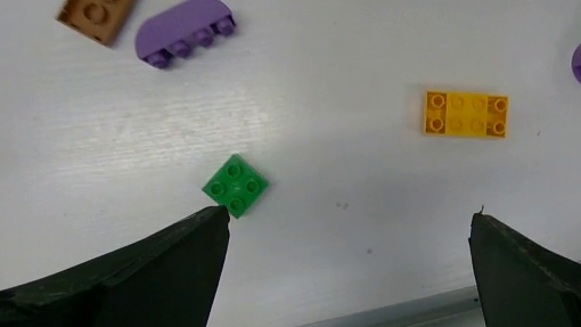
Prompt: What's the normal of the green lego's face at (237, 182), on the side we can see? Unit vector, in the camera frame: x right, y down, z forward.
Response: x=0.08, y=0.03, z=-1.00

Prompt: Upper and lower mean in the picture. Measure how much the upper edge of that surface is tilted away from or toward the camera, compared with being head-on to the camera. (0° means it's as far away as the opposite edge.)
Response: 4° toward the camera

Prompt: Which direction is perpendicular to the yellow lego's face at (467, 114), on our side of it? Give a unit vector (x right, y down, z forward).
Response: x=-0.03, y=0.03, z=-1.00

